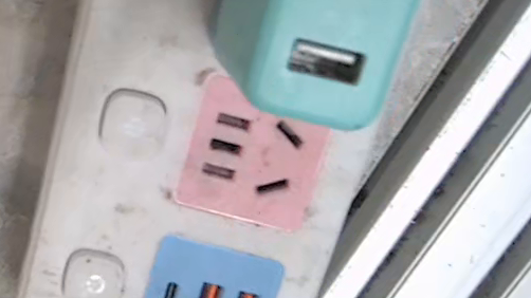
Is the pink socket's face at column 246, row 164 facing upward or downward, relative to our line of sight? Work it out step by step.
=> Normal (right, down, forward): x=0.19, y=0.36, z=-0.91
Result: Downward
